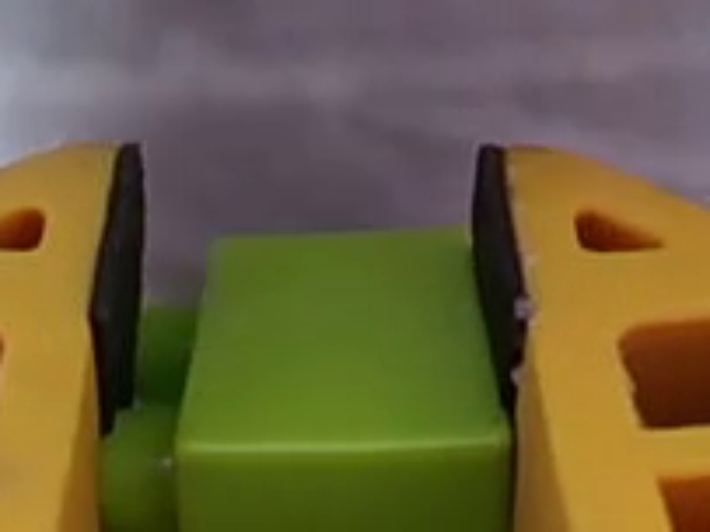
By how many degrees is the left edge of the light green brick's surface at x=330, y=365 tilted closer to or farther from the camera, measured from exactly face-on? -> Farther by 2°
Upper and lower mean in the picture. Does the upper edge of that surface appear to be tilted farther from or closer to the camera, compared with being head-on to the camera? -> Farther
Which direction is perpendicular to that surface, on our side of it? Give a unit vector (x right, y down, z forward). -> x=-0.01, y=-0.87, z=-0.50
